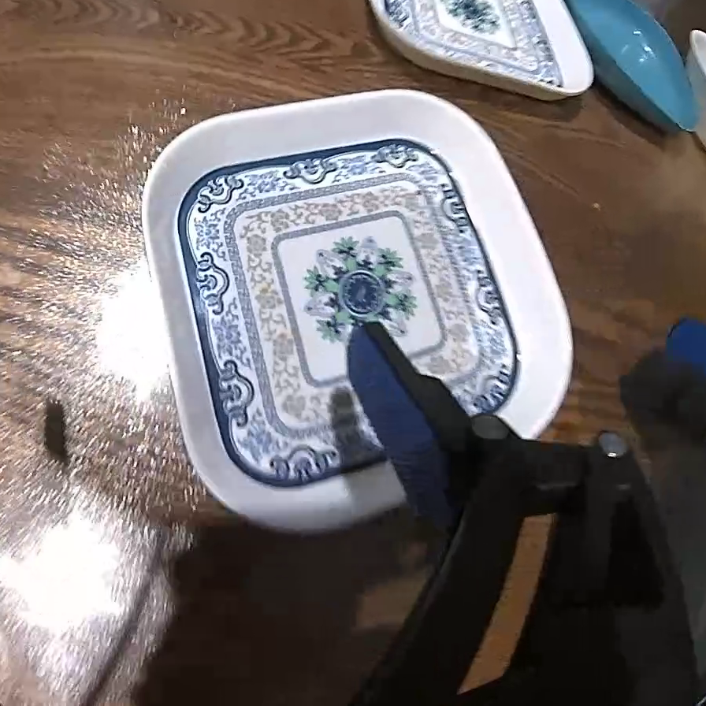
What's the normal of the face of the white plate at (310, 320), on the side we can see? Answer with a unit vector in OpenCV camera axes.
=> [0.26, -0.15, -0.95]
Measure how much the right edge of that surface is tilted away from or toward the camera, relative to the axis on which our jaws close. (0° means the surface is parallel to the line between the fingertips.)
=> 5 degrees toward the camera.
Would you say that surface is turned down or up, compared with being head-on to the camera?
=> Up.
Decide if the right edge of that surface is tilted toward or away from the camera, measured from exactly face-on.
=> Away from the camera.
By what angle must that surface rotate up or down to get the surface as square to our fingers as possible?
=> Turn it 43 degrees down.
